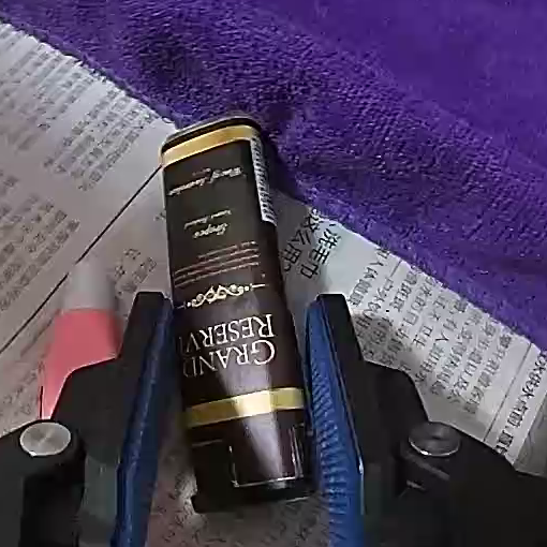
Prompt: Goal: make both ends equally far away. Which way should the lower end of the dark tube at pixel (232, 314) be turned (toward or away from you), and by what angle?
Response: Turn it away from me by 21°

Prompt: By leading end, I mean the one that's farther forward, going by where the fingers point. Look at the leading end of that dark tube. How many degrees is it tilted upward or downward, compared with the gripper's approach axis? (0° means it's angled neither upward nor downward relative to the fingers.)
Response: Upward by 41°

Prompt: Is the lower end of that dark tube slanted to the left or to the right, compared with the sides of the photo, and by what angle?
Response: To the right by 7°

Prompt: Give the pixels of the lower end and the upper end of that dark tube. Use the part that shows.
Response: (257, 506) and (208, 121)

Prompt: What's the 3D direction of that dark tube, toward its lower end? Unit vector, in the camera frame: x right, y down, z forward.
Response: [0.15, 0.91, -0.38]

